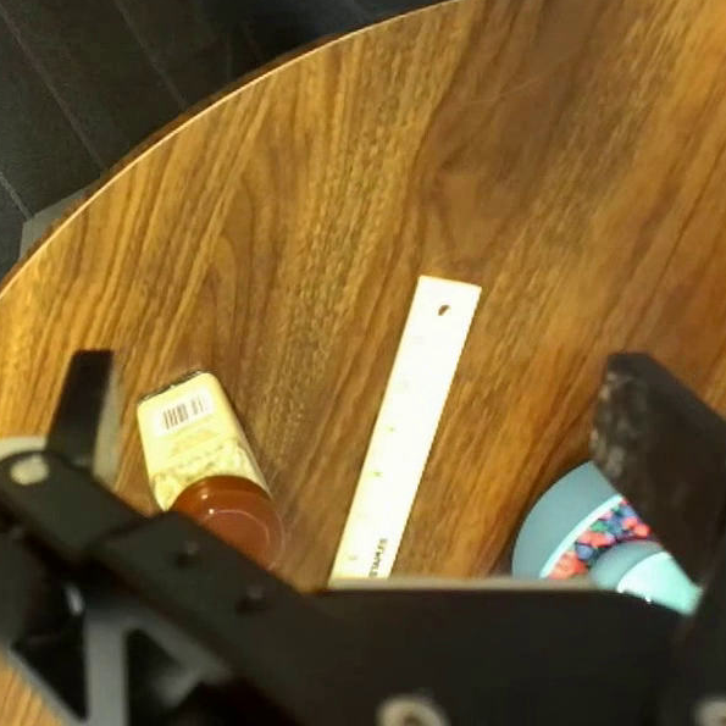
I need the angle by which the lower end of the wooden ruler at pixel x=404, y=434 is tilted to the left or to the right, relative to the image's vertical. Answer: to the left by 18 degrees
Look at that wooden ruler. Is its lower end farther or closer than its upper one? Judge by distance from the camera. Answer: farther
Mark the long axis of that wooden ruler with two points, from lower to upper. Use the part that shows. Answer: x=352, y=593 and x=454, y=279
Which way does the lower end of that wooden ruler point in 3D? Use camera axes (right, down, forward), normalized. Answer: [-0.27, 0.91, 0.32]
